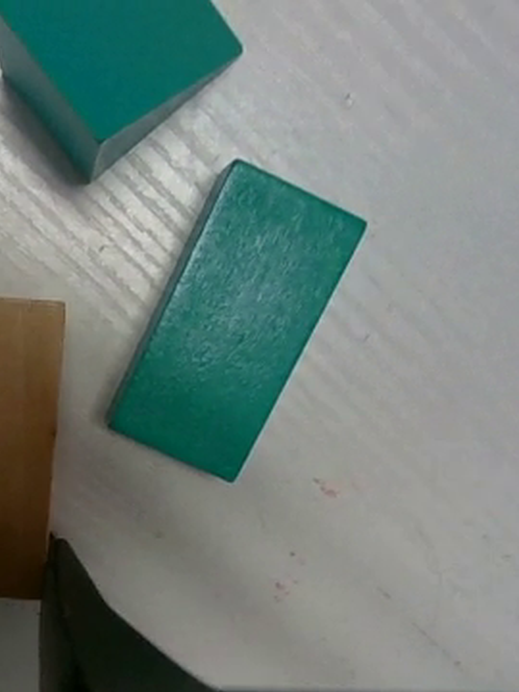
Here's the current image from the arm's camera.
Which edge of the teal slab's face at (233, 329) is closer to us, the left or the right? Left
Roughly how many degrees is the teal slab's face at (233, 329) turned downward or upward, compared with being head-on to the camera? 1° down
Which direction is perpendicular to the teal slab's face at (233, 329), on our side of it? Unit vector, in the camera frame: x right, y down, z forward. (0.24, 0.04, -0.97)
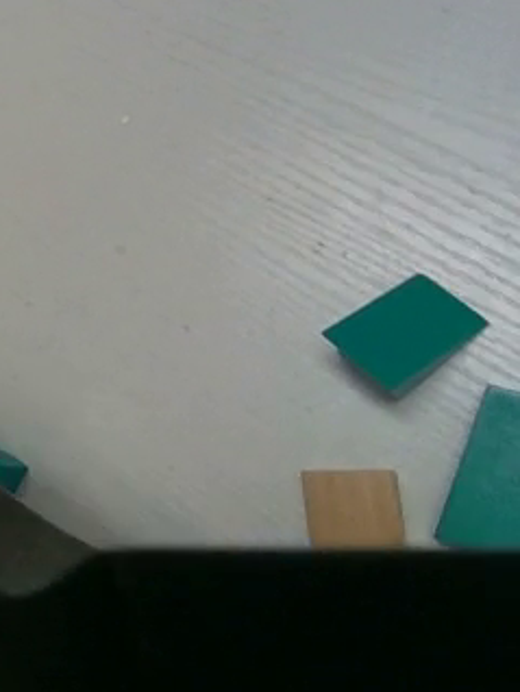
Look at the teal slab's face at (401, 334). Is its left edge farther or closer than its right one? Closer
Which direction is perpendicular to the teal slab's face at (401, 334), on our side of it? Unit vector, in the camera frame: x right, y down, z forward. (0.34, -0.58, -0.74)
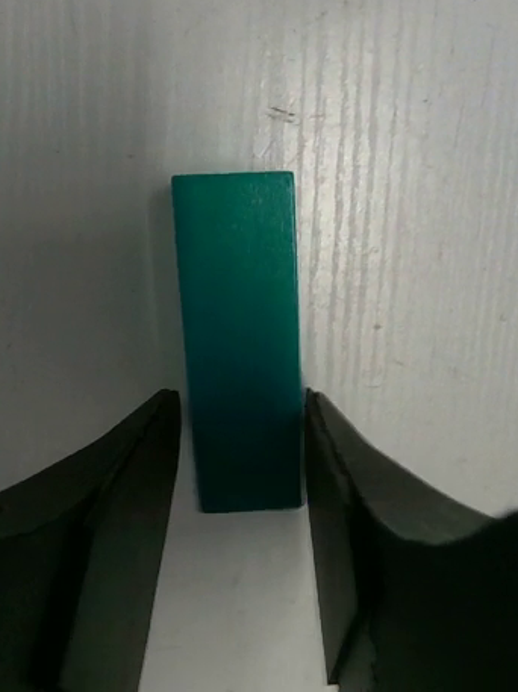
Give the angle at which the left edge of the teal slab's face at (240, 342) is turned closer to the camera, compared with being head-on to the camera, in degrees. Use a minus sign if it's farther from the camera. 4
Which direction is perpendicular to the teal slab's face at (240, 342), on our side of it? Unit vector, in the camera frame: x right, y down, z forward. (0.10, 0.26, -0.96)
